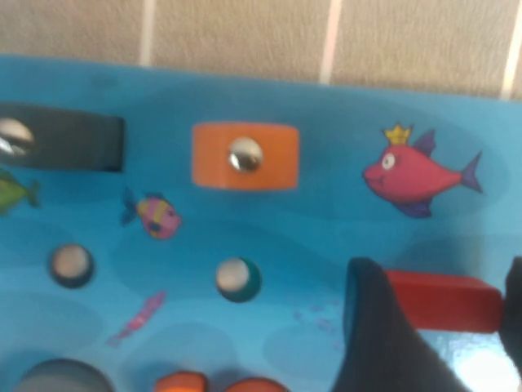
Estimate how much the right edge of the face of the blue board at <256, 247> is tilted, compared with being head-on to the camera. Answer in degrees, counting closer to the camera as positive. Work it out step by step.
Normal (right, down, forward): [0.00, 0.10, -1.00]
Result: 1
